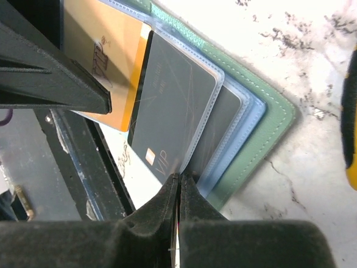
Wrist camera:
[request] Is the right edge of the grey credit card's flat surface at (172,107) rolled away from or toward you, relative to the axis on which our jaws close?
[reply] Toward me.
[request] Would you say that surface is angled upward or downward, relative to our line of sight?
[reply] Downward.
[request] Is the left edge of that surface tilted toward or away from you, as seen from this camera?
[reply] Away from me.
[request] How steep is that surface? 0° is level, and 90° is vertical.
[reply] 5°.
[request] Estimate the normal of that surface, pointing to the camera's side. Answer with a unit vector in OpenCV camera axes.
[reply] x=-0.73, y=0.22, z=-0.65
